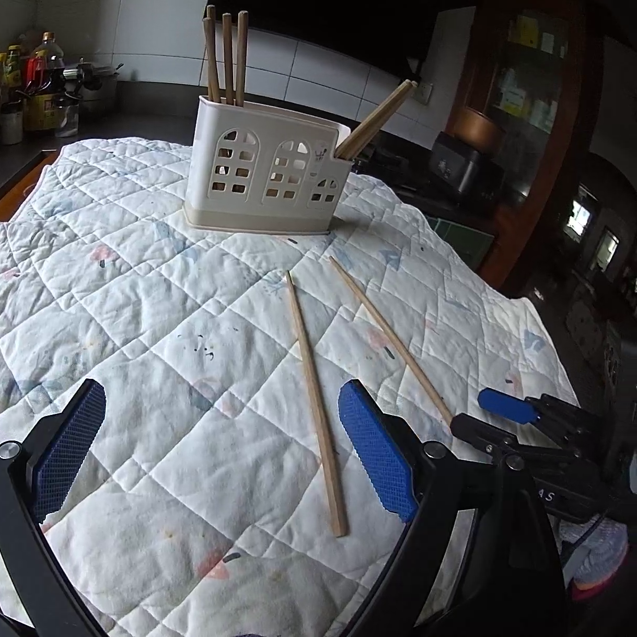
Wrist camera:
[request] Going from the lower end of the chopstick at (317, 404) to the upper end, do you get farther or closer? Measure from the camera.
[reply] Farther.
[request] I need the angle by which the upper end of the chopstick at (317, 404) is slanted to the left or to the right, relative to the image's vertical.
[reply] Left by 12°.
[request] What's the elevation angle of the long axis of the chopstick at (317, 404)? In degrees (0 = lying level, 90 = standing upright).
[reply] 0°.
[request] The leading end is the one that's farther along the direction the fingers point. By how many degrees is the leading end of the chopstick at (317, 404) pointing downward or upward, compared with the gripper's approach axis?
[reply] Up by 25°.
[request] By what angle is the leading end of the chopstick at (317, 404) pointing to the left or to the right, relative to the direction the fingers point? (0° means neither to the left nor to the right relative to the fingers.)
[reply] Left by 1°.
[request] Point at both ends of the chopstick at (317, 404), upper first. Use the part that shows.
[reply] (285, 271) and (340, 536)
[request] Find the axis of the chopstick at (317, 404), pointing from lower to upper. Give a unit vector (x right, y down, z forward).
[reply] (-0.23, -0.70, 0.67)
